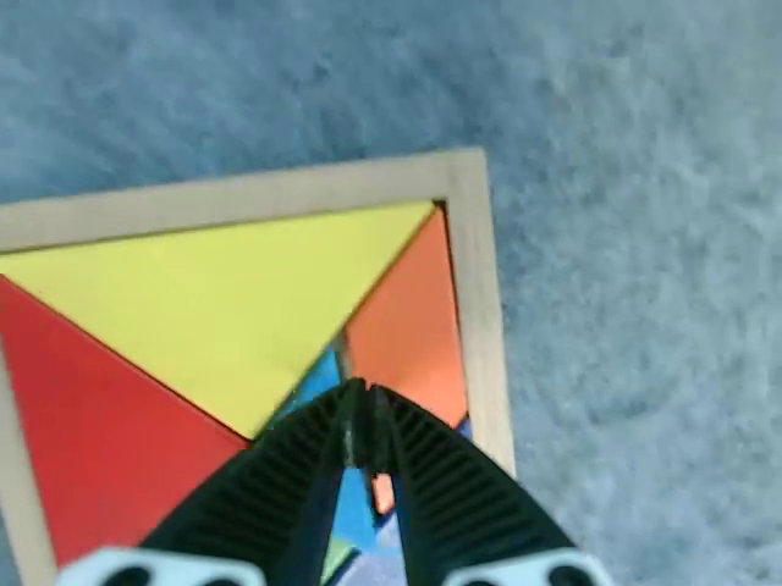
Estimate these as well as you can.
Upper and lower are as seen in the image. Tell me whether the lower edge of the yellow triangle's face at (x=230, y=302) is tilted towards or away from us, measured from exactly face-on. away from us
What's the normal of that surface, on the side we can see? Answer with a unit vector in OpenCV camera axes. x=0.05, y=0.13, z=-0.99
